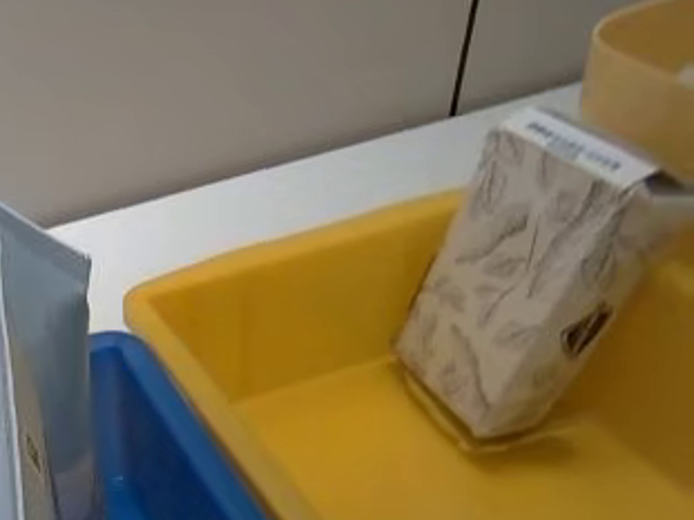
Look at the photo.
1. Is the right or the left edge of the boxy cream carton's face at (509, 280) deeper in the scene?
The left edge
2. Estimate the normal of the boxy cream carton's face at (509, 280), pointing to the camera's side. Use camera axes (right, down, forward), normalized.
[-0.81, 0.02, -0.59]
